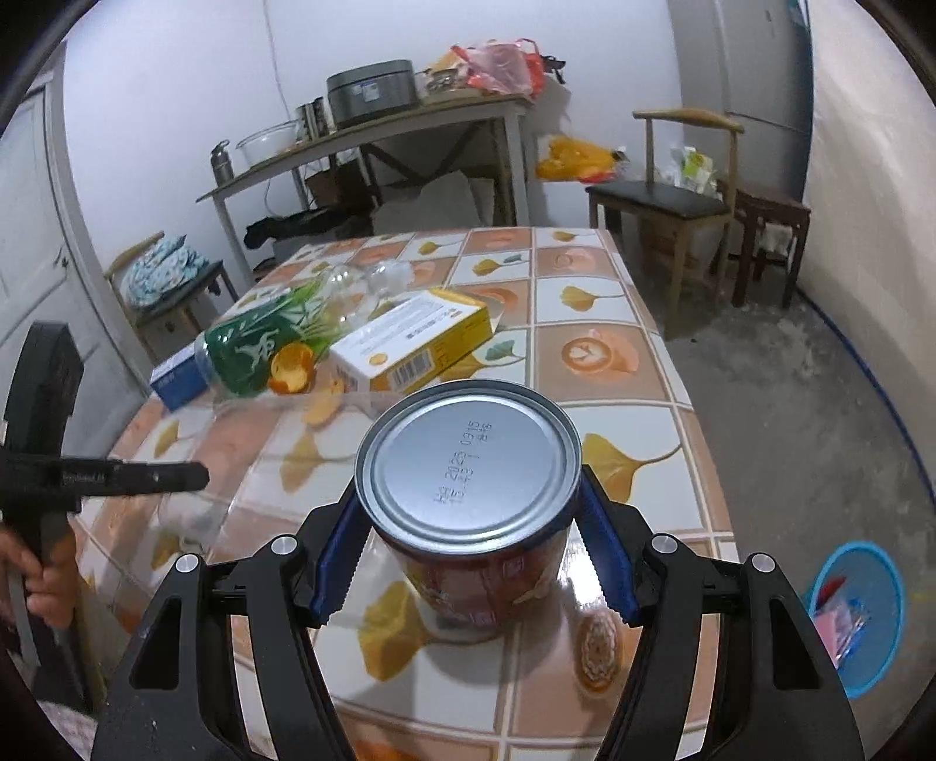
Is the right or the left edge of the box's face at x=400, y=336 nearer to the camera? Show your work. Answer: Normal (right, down, forward): (-0.16, -0.74, -0.65)
Result: The right edge
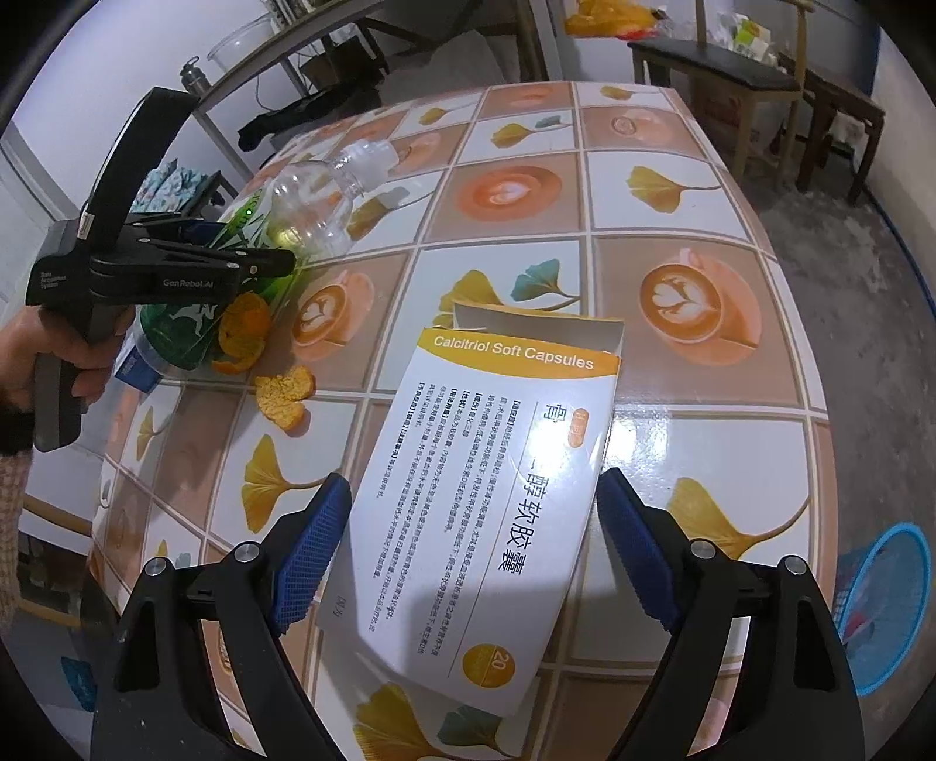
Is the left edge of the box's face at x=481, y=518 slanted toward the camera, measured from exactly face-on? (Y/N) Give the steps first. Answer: Normal (right, down, forward): (-0.29, -0.42, -0.86)
Result: N
